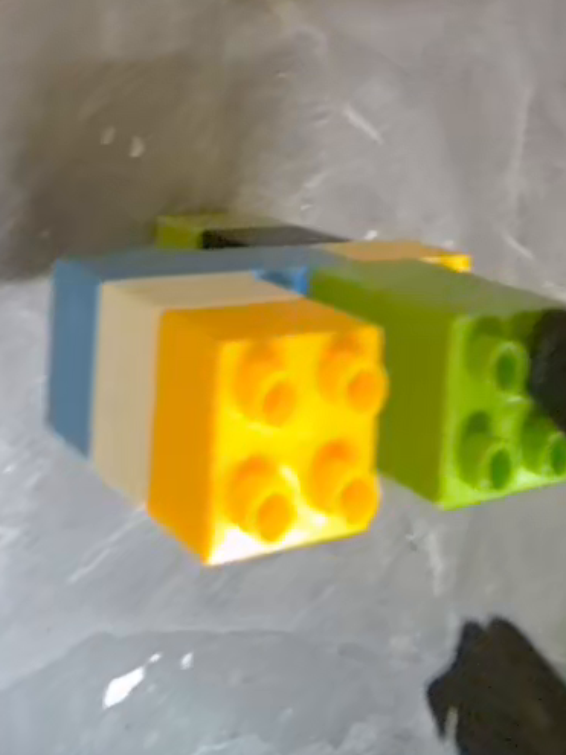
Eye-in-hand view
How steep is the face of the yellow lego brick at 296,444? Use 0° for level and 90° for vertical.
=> 13 deg
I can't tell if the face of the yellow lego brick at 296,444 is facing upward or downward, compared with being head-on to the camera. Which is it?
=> downward
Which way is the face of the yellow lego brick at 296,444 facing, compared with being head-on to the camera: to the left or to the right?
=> to the right
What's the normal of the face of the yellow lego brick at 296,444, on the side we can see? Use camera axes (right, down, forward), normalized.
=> [0.57, 0.24, -0.78]
